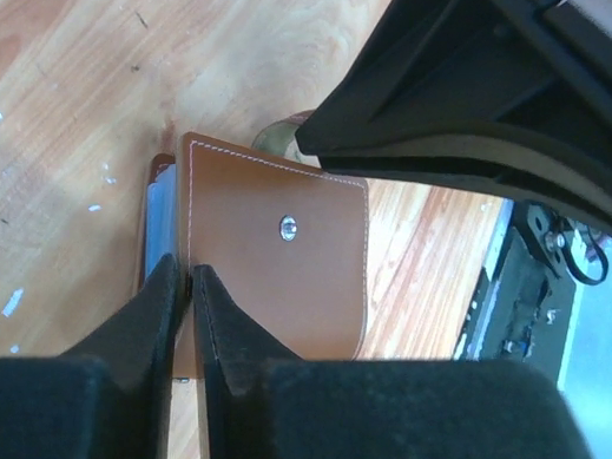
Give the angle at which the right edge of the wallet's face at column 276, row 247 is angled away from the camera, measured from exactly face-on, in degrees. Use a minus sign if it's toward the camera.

47

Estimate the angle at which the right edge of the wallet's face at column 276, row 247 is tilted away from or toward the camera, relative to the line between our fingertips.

37° away

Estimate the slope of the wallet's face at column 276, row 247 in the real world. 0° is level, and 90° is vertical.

2°

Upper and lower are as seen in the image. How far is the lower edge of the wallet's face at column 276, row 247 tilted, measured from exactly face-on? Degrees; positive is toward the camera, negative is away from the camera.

3

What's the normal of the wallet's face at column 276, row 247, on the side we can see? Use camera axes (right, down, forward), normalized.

(0.76, -0.07, -0.64)

